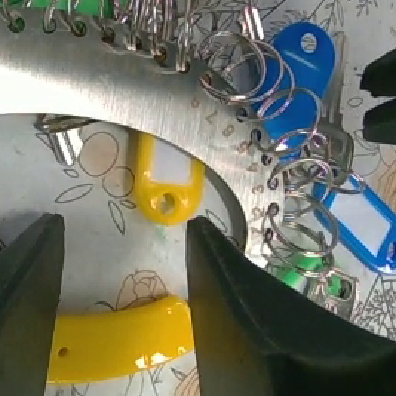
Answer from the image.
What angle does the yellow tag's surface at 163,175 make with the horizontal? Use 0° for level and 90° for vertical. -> 4°
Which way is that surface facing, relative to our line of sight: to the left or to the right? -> to the right
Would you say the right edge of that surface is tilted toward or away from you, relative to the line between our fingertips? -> away from me
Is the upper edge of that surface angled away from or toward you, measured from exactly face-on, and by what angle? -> 4° toward me
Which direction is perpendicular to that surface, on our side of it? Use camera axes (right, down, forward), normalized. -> (0.57, 0.10, -0.82)
